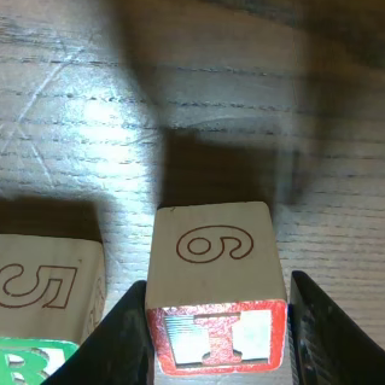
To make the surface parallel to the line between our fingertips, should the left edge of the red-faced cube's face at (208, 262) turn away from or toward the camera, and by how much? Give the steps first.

Normal (right, down, forward): x=-0.09, y=-0.72, z=-0.69
Line between the fingertips: x=1.00, y=0.01, z=-0.05
Result: Turn it 3 degrees toward the camera

